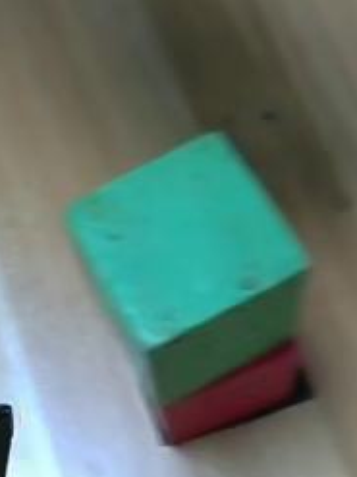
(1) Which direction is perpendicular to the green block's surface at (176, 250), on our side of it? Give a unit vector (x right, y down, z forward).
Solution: [-0.06, -0.53, -0.85]
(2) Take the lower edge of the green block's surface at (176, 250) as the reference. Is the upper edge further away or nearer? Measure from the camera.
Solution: Further away
